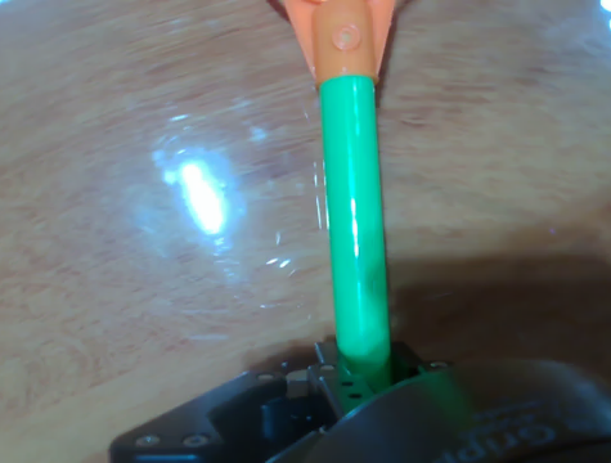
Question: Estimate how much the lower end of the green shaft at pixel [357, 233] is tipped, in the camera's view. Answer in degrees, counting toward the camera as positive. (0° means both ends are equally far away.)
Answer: 6

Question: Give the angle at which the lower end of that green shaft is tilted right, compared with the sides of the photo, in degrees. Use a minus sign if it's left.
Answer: 4

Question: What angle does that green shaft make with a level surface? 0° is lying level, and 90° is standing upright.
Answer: 7°.

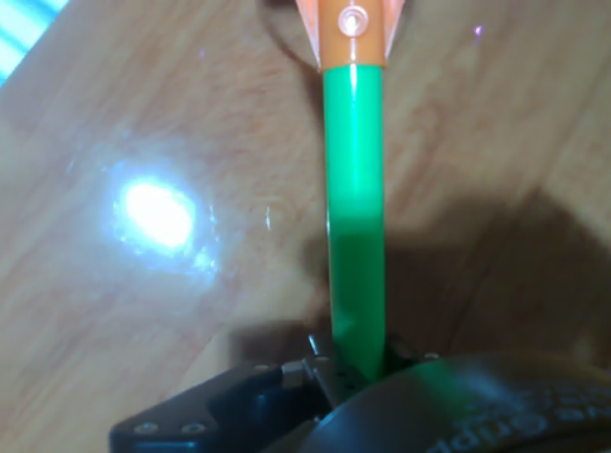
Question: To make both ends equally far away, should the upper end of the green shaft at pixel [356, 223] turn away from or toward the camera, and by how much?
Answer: Turn it 1° away from the camera.

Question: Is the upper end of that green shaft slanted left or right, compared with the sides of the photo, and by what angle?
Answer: 2° left.

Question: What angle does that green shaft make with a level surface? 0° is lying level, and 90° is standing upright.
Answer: 2°.

